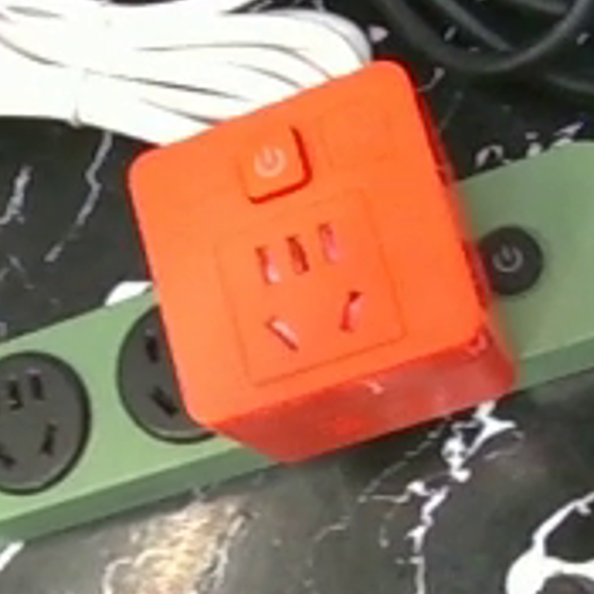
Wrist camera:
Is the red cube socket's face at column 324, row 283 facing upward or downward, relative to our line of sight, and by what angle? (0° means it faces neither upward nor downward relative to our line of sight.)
up by 14 degrees
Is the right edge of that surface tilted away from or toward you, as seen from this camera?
toward
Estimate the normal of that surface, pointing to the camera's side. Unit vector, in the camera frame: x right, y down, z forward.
x=-0.25, y=-0.23, z=-0.94
